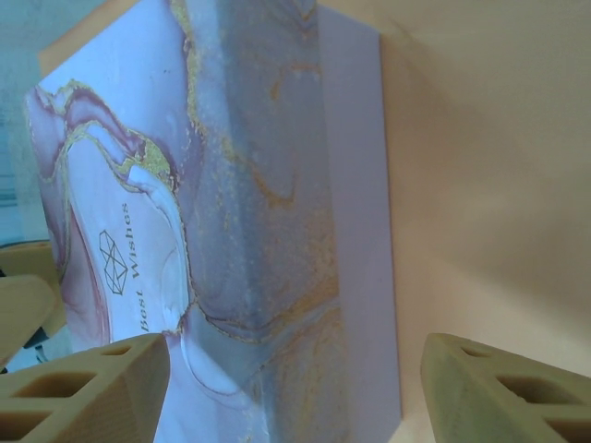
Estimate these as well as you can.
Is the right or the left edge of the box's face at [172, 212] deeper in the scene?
left

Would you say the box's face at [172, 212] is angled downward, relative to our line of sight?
yep

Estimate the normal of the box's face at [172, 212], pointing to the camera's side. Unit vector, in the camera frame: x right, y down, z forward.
[-0.65, 0.18, -0.74]

